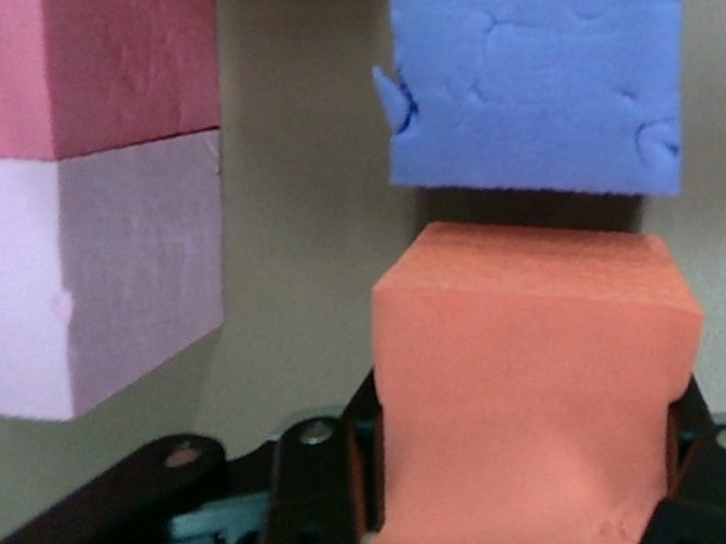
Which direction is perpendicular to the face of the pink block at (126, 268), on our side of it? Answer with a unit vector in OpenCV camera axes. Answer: x=0.92, y=0.10, z=-0.37
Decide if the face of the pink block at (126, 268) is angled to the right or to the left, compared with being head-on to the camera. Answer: Right
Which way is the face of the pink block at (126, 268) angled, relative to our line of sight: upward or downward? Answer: Down
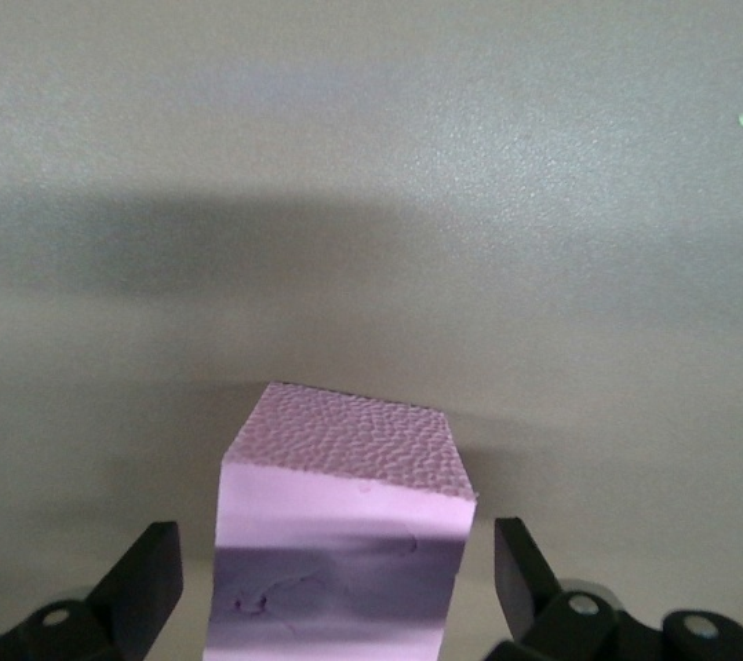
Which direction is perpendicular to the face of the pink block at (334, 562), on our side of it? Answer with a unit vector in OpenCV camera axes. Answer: x=0.00, y=0.19, z=-0.98
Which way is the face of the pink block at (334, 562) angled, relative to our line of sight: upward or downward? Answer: Down
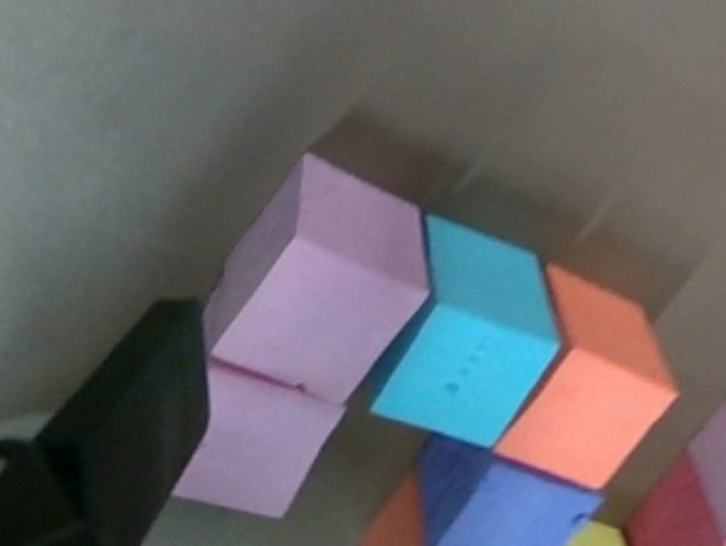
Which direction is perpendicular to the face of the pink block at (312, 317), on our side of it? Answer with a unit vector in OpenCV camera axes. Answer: x=0.04, y=0.61, z=-0.79
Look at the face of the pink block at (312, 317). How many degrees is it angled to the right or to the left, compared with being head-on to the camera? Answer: 0 degrees
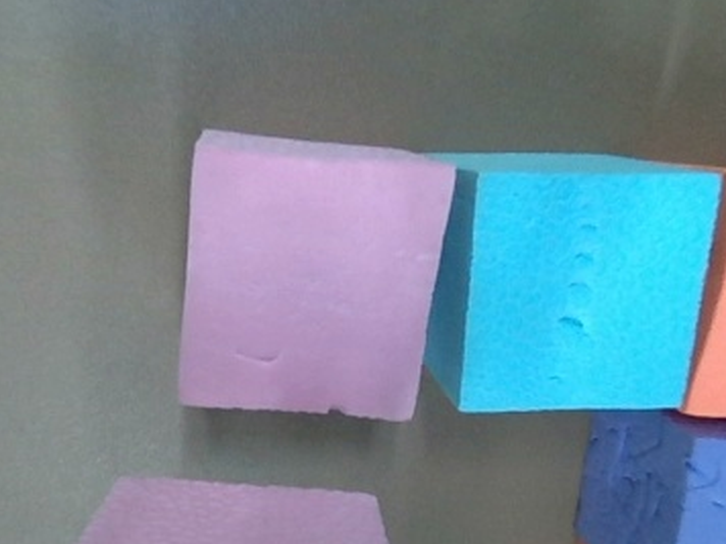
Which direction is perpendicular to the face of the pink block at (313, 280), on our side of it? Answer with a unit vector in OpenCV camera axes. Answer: x=0.17, y=0.20, z=-0.96
